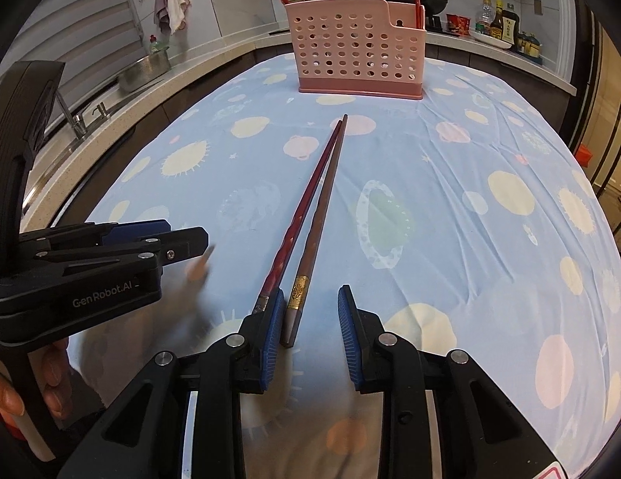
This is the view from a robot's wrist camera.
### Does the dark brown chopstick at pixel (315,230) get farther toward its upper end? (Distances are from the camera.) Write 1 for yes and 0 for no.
1

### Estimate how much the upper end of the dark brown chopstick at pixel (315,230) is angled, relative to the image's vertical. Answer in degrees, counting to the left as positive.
-15

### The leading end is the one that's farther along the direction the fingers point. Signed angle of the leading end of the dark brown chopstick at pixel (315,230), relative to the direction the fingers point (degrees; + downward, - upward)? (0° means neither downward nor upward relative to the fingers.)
-40

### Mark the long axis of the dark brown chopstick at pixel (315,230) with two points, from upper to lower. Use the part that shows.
(346,114) and (284,346)

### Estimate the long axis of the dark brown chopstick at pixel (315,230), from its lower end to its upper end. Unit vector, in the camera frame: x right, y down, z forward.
(0.22, -0.81, 0.55)

